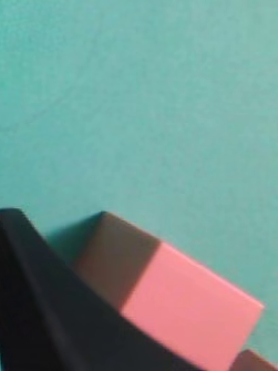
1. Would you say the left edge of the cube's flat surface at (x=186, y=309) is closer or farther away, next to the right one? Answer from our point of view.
closer
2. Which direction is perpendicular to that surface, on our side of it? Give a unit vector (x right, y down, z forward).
x=0.44, y=0.17, z=-0.88
